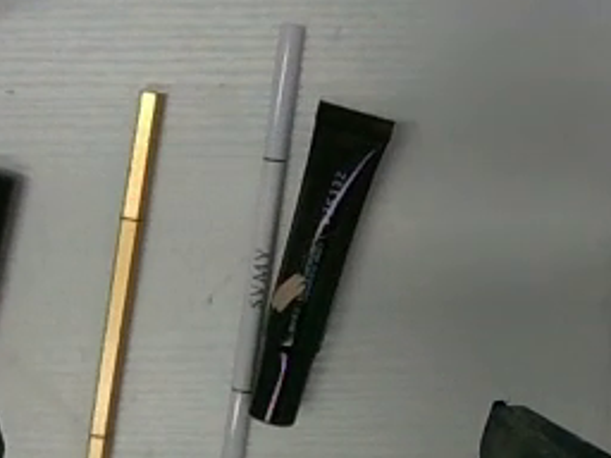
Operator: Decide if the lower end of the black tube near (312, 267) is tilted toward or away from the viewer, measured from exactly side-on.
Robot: away
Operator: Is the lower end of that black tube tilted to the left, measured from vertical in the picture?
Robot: yes
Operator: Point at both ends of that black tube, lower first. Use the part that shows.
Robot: (271, 424) and (353, 109)
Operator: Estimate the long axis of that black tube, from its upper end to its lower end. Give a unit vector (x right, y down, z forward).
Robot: (-0.25, 0.96, 0.11)
